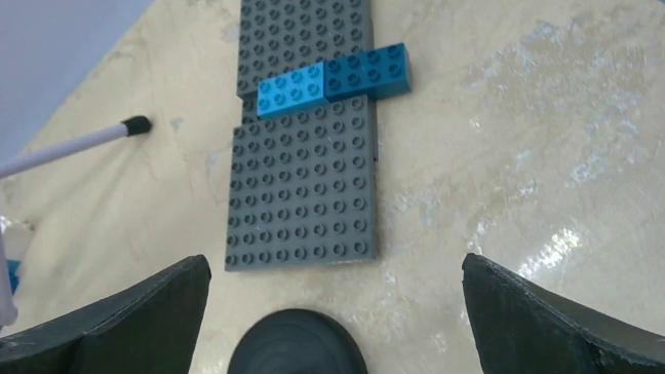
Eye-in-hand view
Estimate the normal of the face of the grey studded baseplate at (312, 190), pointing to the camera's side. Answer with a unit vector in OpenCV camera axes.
[-0.45, -0.30, -0.84]
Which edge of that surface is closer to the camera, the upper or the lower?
Lower.
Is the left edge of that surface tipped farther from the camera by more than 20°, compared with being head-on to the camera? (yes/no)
Yes.
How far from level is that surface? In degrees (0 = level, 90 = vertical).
1°.
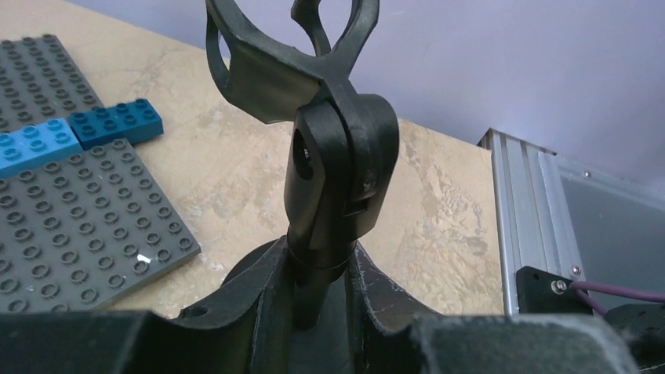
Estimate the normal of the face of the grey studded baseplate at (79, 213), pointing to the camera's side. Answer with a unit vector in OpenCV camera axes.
[0.21, -0.58, -0.79]
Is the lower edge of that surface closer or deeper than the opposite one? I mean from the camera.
Closer.
